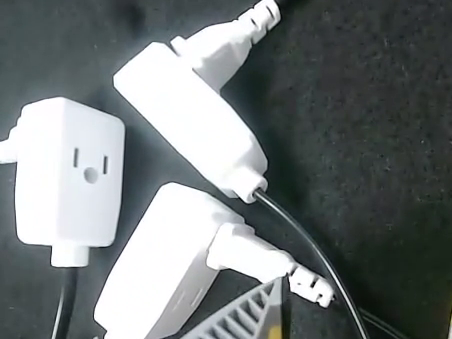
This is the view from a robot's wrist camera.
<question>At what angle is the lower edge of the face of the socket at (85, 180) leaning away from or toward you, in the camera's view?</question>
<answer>toward me by 4 deg</answer>
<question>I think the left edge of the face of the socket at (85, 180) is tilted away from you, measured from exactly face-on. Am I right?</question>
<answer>no</answer>
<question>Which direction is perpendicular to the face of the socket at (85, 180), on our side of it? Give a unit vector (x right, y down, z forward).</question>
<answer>(0.71, -0.08, -0.70)</answer>
